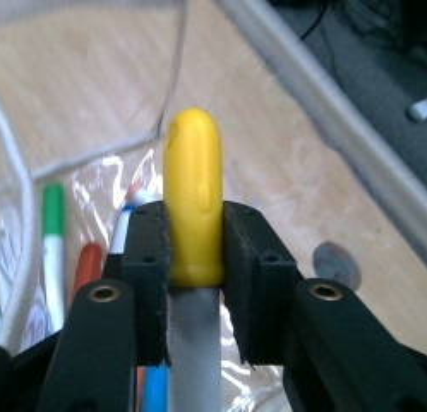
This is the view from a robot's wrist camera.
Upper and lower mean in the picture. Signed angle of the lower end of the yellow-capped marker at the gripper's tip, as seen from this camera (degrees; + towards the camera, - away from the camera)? 16
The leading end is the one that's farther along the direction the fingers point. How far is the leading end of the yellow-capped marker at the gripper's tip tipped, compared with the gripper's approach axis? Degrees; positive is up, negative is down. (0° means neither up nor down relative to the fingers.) 59
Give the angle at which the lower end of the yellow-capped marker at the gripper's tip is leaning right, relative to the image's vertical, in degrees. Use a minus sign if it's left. 0
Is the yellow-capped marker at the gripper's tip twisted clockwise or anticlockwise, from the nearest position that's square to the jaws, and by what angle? clockwise by 1°
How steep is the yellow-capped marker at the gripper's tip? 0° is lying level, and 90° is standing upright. 10°
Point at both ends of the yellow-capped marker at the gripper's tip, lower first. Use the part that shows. <194, 286> and <194, 108>
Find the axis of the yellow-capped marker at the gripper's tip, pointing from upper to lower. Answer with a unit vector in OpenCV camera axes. [0.01, 0.97, -0.25]
